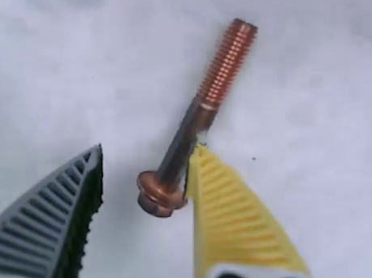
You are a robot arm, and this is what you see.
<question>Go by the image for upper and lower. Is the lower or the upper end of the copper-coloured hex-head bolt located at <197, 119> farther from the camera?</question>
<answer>Lower.</answer>
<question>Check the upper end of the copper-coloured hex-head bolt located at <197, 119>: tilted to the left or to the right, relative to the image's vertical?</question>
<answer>Right.</answer>
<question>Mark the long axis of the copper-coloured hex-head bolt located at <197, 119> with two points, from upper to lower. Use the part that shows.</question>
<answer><248, 23> and <148, 212></answer>
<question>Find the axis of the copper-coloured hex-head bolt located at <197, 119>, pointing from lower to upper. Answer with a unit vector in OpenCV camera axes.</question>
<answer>(0.44, -0.82, -0.36)</answer>
